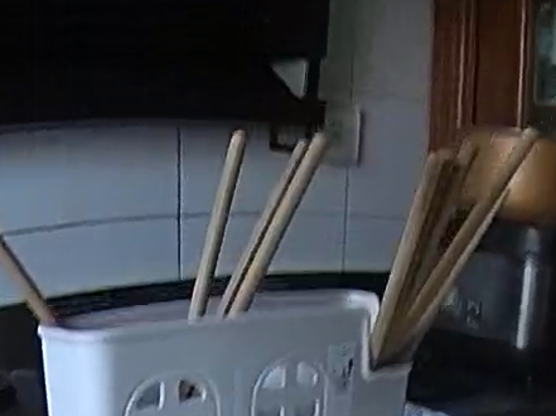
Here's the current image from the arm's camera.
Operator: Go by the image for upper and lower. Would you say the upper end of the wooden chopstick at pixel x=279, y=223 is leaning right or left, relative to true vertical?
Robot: right
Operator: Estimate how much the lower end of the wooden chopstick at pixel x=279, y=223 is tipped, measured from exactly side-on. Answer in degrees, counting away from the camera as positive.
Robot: -11
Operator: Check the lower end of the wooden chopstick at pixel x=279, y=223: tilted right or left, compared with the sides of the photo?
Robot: left
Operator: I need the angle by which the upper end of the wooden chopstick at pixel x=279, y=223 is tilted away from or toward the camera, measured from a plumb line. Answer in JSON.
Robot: {"direction": "away", "degrees": 12}
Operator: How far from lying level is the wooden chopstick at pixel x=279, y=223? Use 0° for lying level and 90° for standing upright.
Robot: 65 degrees
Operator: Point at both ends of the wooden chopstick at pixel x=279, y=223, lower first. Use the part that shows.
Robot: x=234, y=318 and x=326, y=132
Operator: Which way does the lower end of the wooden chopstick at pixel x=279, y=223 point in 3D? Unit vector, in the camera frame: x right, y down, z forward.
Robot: (-0.39, 0.90, -0.20)
